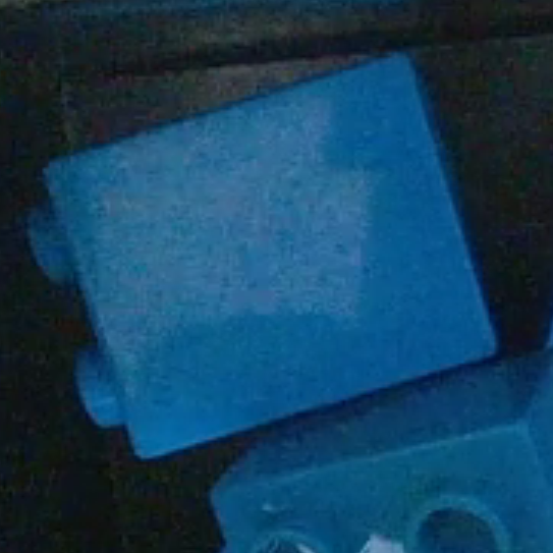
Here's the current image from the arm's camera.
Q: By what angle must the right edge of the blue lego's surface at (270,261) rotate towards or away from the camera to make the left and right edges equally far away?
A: turn it 11° away from the camera
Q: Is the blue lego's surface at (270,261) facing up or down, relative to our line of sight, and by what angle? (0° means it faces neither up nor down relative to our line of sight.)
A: 8° down
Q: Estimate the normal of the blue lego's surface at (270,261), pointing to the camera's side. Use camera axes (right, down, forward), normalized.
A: [-0.19, 0.15, -0.97]
